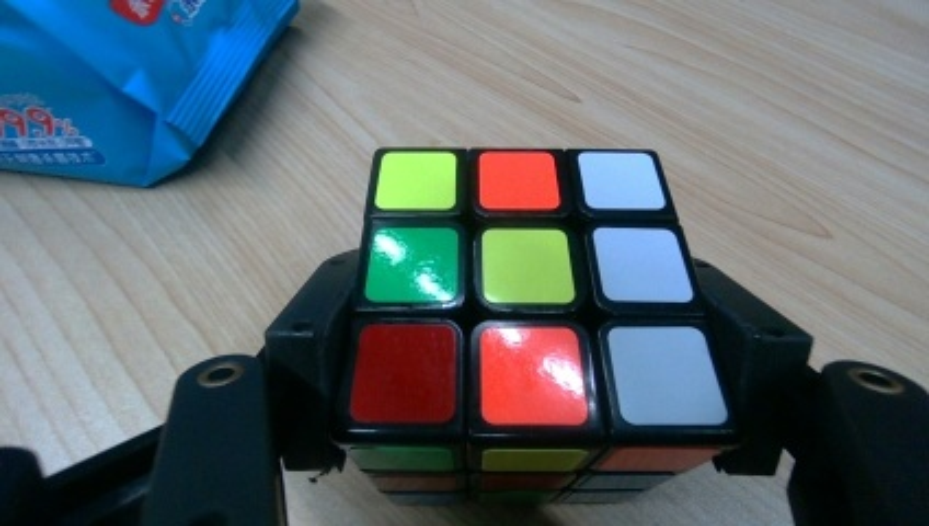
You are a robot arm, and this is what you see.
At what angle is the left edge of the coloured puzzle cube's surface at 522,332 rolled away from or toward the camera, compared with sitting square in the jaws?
2° away
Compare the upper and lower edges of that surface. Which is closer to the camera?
lower
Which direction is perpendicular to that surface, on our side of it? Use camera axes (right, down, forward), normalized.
(-0.02, -0.55, -0.83)
